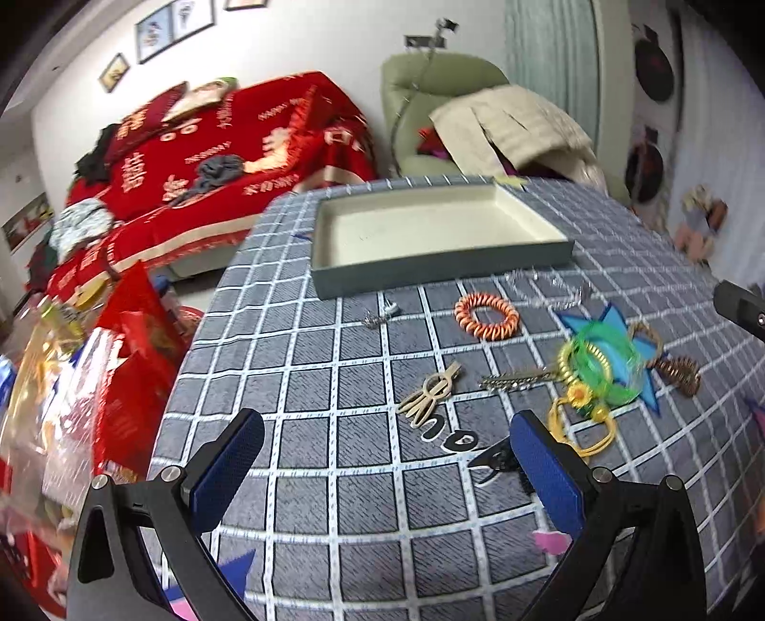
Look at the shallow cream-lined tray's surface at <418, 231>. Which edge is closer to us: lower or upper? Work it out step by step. Normal (right, down, forward): (-0.09, -0.75, -0.66)
Result: the lower edge
